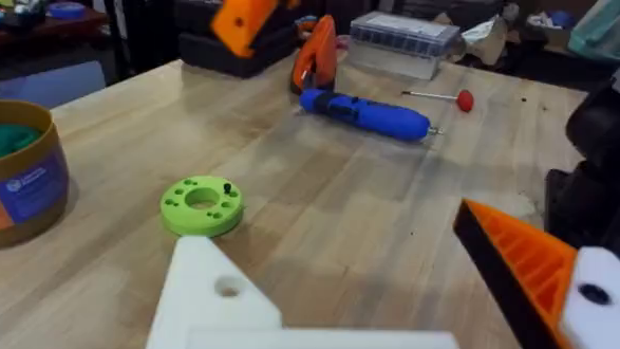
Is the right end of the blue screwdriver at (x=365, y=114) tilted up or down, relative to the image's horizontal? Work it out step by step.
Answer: Ends: right (x=432, y=134); left (x=301, y=94)
Result: Down
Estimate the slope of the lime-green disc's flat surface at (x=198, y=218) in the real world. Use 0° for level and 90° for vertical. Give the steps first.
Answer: Normal (right, down, forward): x=0.09, y=-0.81, z=-0.58
Up: x=0.10, y=-0.82, z=-0.57
Result: 1°
